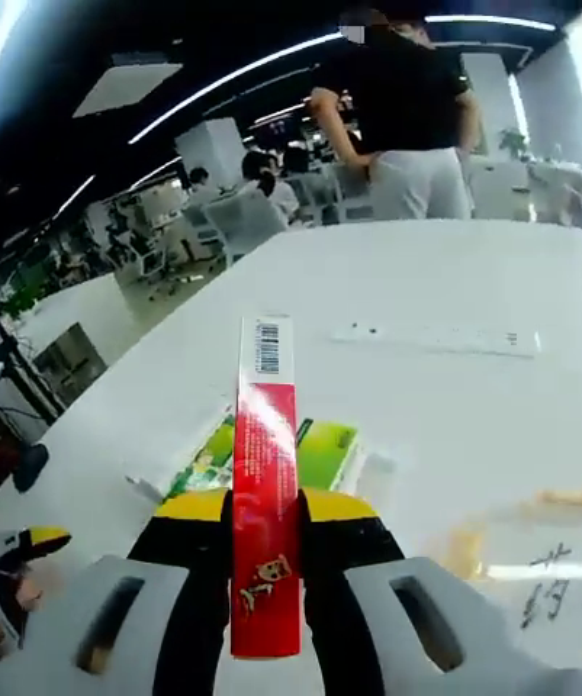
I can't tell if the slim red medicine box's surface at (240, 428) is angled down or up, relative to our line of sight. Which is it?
up
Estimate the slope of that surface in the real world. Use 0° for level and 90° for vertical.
33 degrees
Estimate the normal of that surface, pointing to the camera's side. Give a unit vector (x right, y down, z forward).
[0.18, -0.55, -0.81]
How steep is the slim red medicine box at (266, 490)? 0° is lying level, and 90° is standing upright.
21 degrees
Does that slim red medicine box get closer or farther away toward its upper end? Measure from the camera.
farther away
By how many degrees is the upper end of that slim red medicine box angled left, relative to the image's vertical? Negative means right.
0
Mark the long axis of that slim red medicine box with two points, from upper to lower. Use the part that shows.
(266, 316) and (265, 659)
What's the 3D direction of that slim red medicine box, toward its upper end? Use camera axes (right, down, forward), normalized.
[-0.04, -0.83, 0.56]
